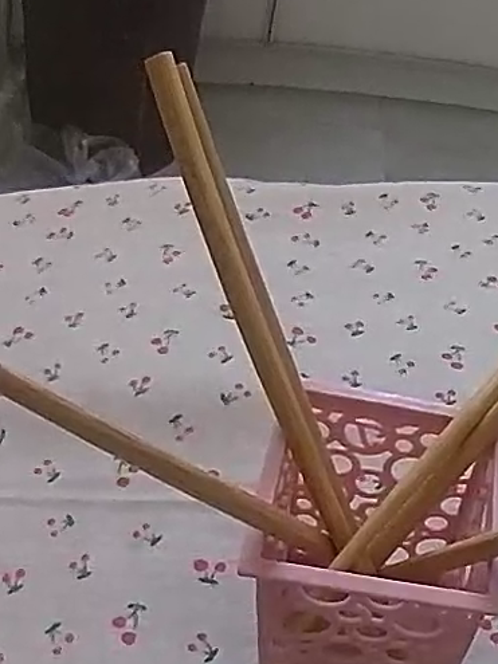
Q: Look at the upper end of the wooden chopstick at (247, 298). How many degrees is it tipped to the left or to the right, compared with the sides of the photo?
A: 21 degrees left.
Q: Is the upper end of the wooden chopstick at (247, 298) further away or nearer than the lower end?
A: Nearer.
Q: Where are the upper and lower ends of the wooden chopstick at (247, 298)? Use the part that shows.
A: (160, 52) and (350, 542)
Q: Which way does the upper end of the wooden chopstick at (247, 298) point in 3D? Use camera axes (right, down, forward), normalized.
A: [-0.38, -0.89, -0.24]
